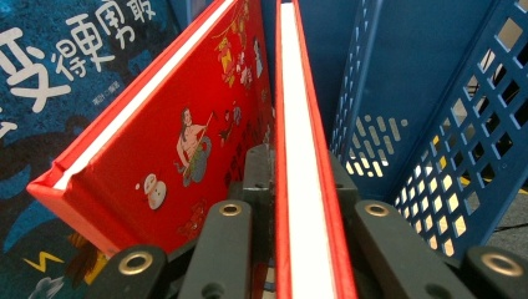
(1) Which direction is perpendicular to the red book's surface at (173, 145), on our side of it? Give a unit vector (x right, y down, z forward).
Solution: (0.96, 0.07, -0.26)
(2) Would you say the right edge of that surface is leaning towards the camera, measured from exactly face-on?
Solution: No
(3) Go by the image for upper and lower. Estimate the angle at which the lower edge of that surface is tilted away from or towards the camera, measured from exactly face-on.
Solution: 6 degrees away from the camera
